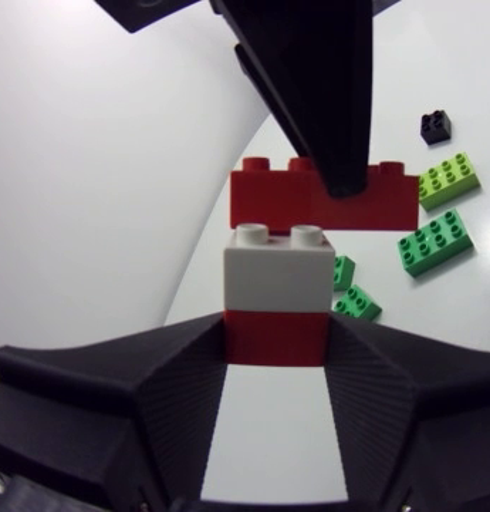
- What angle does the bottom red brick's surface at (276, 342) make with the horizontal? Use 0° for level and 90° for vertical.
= 64°.
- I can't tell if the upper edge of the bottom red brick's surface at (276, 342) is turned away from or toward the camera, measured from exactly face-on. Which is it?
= Toward.
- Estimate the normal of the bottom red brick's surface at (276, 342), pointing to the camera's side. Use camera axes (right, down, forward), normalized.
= (-0.08, 0.16, -0.98)
